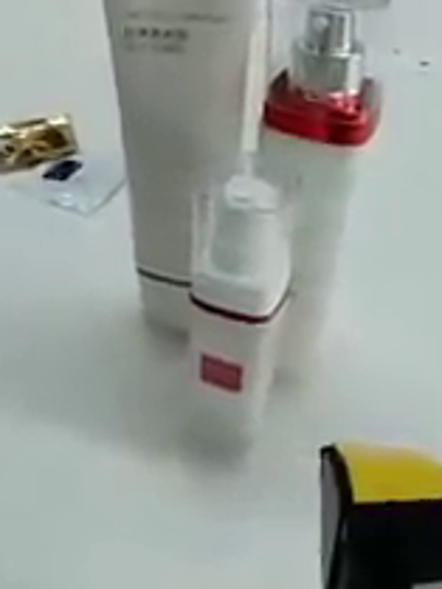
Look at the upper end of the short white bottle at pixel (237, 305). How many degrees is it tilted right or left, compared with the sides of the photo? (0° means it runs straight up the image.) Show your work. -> Ends: upper (245, 173); lower (224, 437)
Result: right by 5°
